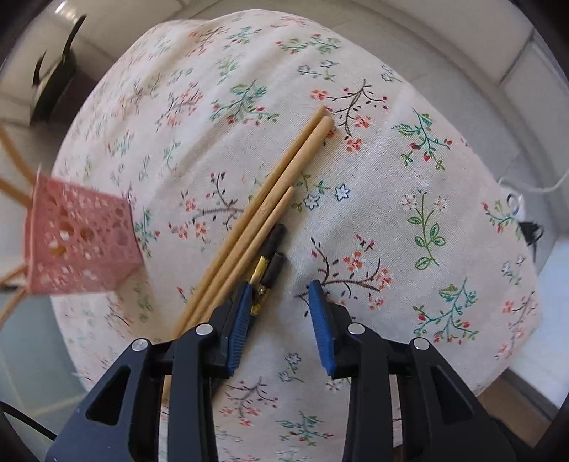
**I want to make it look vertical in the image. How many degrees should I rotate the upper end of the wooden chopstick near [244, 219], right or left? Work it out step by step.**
Ends: upper [325, 107]; lower [173, 338]
Result: Turn it 33° left.

